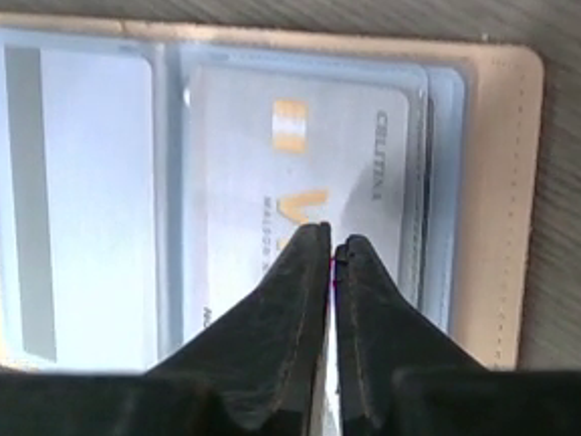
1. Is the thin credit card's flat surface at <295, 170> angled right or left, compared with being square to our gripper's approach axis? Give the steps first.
Normal (right, down, forward): x=-0.50, y=0.26, z=-0.83
Fingers: x=0.05, y=-0.82, z=0.58
Result: left
